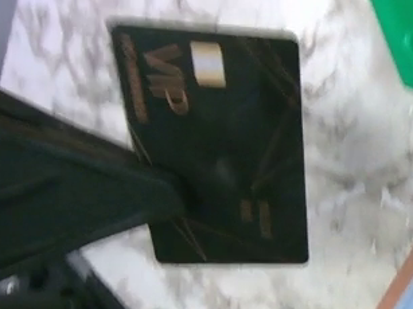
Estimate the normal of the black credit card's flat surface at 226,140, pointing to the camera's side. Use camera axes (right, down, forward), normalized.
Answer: [-0.21, 0.33, -0.92]
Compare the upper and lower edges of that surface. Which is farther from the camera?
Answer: lower
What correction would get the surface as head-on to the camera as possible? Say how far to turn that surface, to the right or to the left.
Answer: turn it right by 12°
